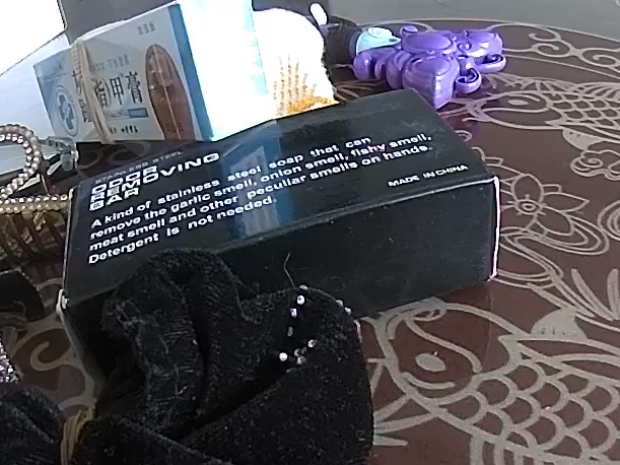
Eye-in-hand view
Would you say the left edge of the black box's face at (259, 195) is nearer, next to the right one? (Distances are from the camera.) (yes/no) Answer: No.
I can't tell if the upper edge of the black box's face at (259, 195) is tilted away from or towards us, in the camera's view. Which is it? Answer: Away.
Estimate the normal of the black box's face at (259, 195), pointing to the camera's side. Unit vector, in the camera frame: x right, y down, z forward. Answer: x=-0.16, y=-0.78, z=-0.60
